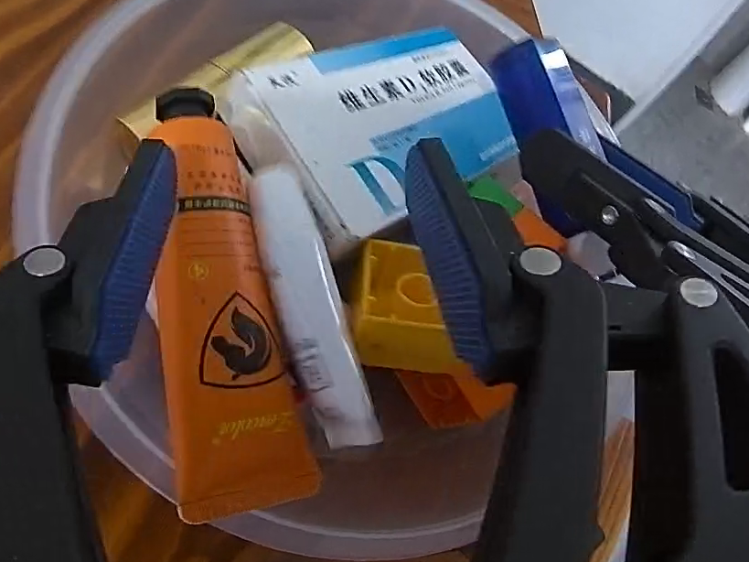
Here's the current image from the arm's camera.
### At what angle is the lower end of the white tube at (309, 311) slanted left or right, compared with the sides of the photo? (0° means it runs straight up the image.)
16 deg right

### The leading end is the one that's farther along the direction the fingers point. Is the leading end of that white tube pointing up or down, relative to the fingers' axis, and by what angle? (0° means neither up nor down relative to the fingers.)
30 deg up

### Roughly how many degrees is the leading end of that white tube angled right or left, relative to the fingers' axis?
15 deg left

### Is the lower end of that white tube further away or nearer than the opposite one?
nearer

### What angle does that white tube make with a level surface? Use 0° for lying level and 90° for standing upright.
3 deg

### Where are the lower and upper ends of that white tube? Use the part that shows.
(350, 452) and (271, 166)

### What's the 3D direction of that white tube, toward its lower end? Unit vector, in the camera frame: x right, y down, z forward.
[0.31, 0.92, -0.24]

